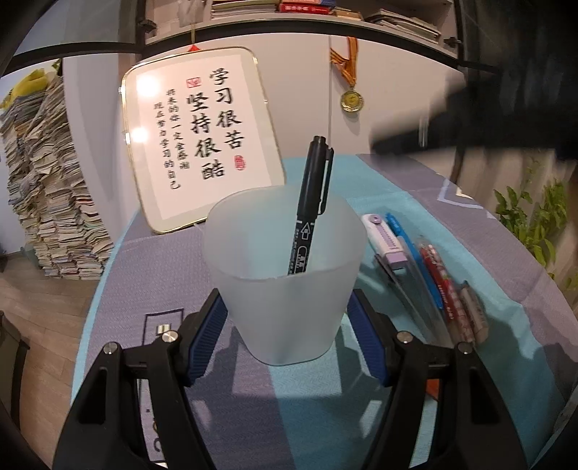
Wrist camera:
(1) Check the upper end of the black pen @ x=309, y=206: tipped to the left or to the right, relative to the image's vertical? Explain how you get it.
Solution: Ends: upper x=321, y=136; lower x=296, y=276
Result: to the right
